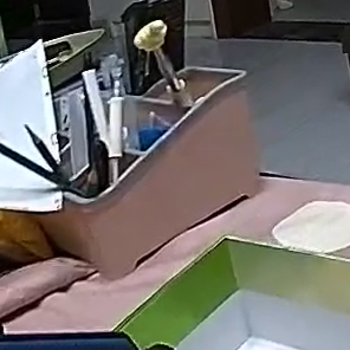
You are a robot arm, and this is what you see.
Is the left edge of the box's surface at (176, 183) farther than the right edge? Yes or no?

No

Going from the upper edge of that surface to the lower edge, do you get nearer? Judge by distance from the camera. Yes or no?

No

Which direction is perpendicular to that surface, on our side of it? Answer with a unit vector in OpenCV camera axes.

[0.61, 0.22, -0.76]

